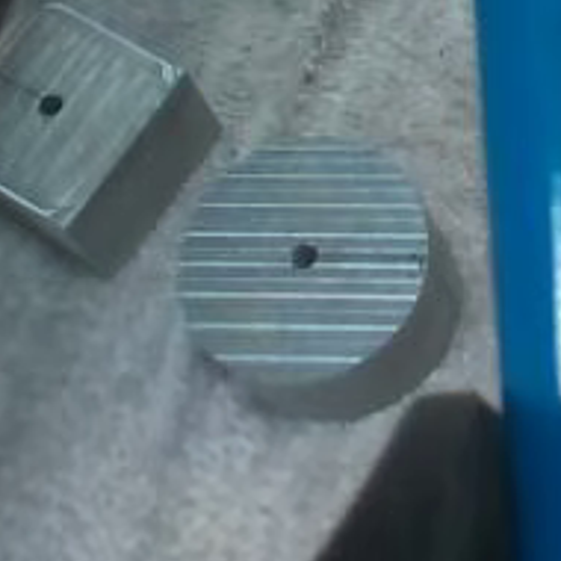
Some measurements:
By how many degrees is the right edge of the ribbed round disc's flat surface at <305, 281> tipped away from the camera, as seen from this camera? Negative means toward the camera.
-16
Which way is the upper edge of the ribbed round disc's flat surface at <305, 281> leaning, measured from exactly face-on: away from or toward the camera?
away
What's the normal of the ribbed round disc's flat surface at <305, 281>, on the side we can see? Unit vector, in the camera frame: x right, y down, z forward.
[-0.28, -0.30, -0.91]
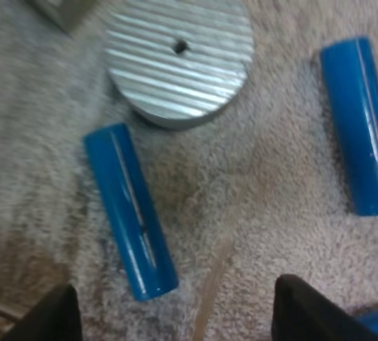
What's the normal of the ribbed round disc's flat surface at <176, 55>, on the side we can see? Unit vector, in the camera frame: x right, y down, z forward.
[0.01, -0.07, -1.00]
